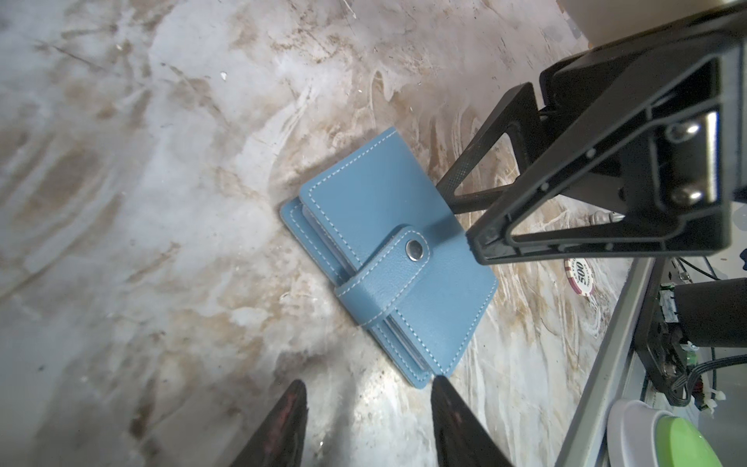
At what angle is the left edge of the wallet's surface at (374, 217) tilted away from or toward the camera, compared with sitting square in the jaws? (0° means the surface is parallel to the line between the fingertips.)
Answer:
toward the camera by 27 degrees
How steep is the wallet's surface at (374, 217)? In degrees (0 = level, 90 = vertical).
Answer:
2 degrees
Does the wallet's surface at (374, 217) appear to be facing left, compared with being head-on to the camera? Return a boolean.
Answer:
false
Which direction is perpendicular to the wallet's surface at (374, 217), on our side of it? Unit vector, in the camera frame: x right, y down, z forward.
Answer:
[0.48, -0.29, -0.83]
